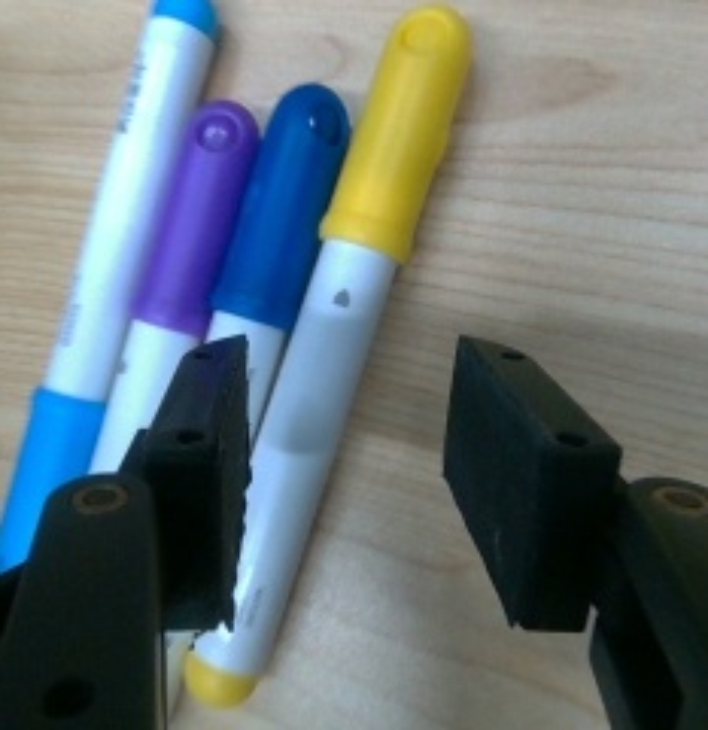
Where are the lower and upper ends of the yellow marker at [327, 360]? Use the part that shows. [222, 708] and [435, 4]
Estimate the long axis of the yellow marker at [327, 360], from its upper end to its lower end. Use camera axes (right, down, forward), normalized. [-0.29, 0.96, 0.00]
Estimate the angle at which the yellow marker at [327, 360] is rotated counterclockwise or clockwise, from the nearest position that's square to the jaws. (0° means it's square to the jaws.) 17 degrees CW
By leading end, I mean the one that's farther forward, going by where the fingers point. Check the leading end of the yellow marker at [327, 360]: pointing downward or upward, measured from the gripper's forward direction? up
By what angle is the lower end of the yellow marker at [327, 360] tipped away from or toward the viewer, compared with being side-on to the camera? 0 degrees
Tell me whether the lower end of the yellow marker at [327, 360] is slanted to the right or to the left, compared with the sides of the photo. left
